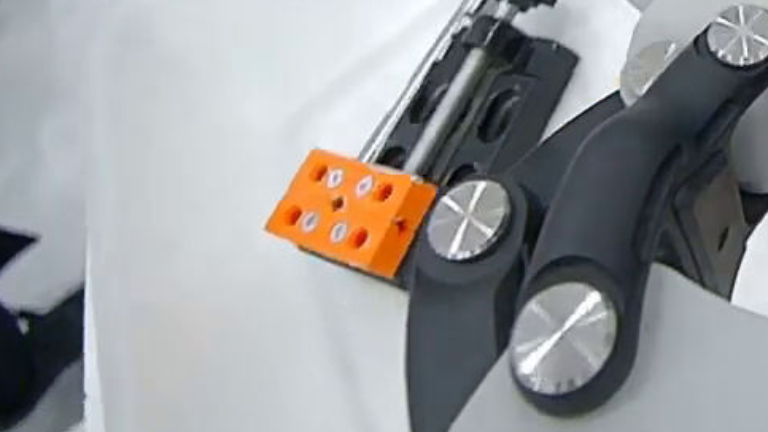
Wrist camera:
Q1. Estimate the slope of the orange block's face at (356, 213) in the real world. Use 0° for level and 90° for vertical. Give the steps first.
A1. Normal (right, down, forward): (-0.66, -0.31, -0.69)
Up: (-0.65, -0.33, -0.69)
Result: 1 degree.

